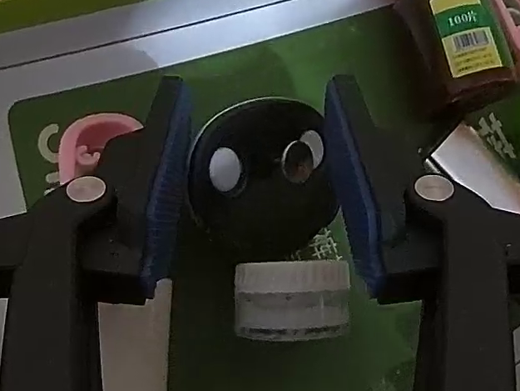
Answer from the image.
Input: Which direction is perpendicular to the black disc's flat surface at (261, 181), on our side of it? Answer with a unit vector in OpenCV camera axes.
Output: (0.23, 0.12, -0.97)
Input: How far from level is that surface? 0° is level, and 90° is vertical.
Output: 17 deg
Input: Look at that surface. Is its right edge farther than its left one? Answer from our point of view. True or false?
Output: True
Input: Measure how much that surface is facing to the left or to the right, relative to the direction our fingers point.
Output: 14 deg right
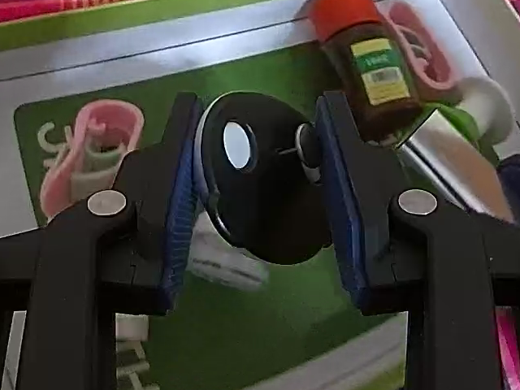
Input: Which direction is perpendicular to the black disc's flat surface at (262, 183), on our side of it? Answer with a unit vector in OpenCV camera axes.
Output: (0.59, -0.03, -0.81)
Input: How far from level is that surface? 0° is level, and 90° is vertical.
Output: 25 deg
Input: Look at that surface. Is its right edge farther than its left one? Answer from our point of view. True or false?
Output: True
